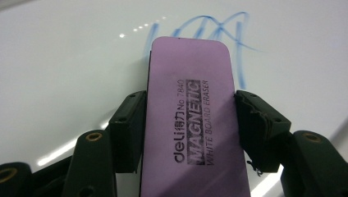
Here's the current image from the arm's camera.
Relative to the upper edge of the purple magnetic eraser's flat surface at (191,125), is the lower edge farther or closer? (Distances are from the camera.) Closer
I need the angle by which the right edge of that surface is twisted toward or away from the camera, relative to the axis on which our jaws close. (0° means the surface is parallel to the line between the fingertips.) Away by 6°
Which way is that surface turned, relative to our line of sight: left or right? Right
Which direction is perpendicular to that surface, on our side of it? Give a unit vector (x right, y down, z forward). (0.10, -0.41, -0.91)
